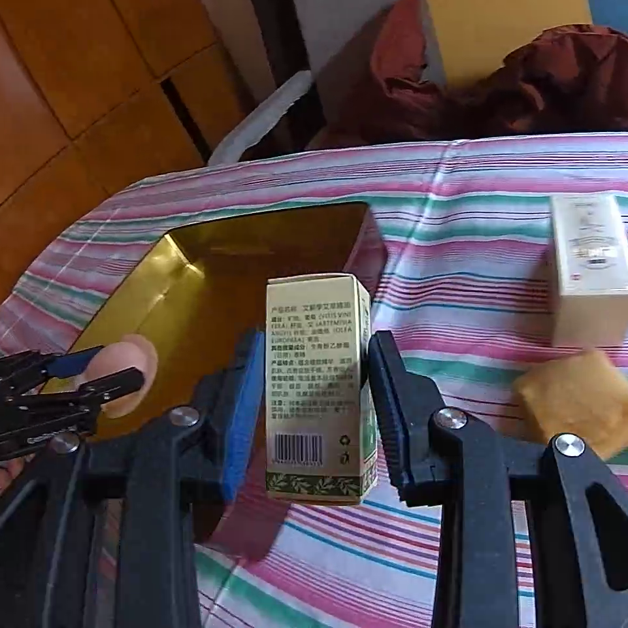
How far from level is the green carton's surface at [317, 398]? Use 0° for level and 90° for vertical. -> 32°
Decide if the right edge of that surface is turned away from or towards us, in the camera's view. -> towards
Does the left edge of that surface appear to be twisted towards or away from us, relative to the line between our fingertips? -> away
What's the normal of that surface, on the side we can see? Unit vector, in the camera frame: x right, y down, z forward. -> x=-0.27, y=-0.17, z=-0.95
